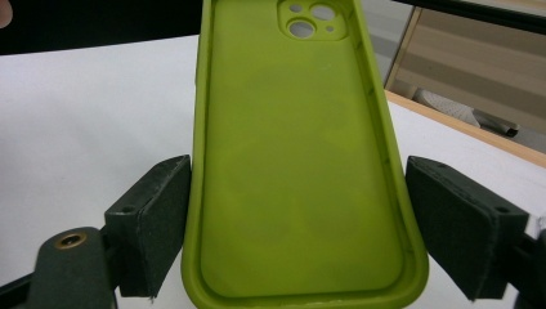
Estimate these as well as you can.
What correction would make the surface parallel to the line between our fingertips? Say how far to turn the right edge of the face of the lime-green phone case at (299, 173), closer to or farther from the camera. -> turn it closer to the camera by 3 degrees
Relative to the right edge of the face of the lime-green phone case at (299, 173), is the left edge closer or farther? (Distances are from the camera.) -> closer
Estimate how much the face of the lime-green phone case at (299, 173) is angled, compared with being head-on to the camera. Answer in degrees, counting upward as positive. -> 19
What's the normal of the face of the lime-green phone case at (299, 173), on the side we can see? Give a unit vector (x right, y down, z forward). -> (0.07, -0.39, -0.92)
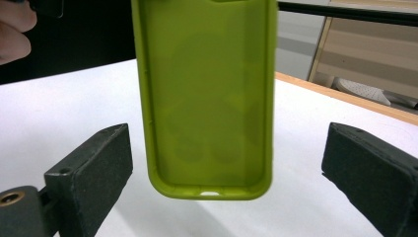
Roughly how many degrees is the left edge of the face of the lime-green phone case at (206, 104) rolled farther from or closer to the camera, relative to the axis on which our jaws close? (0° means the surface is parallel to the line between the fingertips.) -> farther by 7 degrees
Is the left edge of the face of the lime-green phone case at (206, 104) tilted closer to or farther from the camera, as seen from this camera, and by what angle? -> farther by 7 degrees
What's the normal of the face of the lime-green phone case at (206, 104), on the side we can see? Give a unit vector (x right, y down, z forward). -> (-0.12, 0.23, -0.97)
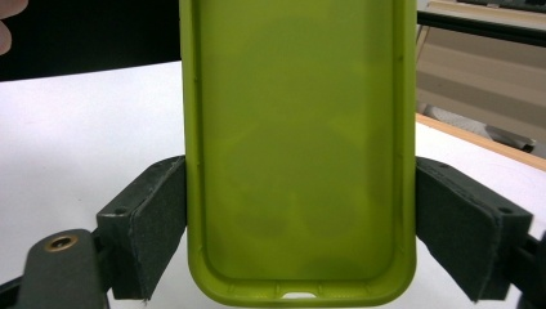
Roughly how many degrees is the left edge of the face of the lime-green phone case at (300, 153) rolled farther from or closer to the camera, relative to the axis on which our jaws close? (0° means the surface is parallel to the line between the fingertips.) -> farther by 2 degrees
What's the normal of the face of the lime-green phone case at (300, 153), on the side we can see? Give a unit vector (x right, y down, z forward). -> (-0.02, 0.02, -1.00)
